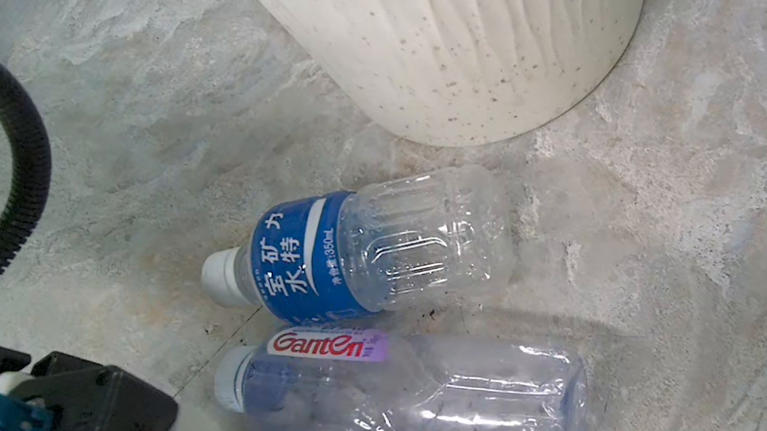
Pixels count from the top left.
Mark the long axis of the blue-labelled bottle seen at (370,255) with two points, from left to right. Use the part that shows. (201,278) and (512,237)
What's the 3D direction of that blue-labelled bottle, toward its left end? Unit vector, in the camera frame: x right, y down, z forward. x=-0.93, y=0.14, z=0.33
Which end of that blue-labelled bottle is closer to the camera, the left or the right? the right end
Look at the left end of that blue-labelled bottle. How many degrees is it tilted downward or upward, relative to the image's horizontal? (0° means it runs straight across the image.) 8° downward
